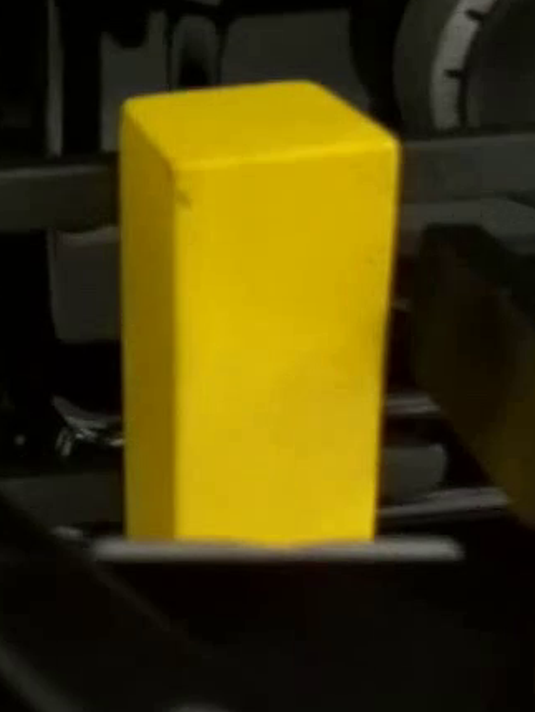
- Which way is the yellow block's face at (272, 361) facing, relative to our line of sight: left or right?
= Right.
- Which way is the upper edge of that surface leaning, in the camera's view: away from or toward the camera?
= Toward.
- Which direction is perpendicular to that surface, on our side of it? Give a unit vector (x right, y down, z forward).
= [0.35, 0.46, -0.82]
